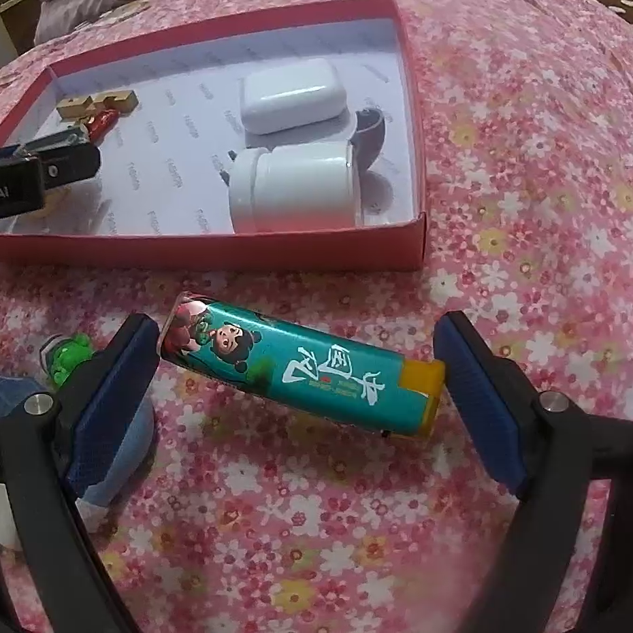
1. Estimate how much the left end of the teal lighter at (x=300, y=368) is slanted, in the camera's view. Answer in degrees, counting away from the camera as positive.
8
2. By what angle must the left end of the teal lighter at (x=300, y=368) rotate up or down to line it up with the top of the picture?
Turn it down by 18°
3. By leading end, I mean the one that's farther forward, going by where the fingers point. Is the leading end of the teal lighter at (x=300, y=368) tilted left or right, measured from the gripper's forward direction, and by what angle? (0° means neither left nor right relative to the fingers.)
Left by 73°
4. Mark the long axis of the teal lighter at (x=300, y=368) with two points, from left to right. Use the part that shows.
(x=166, y=319) and (x=438, y=406)
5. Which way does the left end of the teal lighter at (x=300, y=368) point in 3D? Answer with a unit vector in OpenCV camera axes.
(-0.95, -0.29, 0.12)
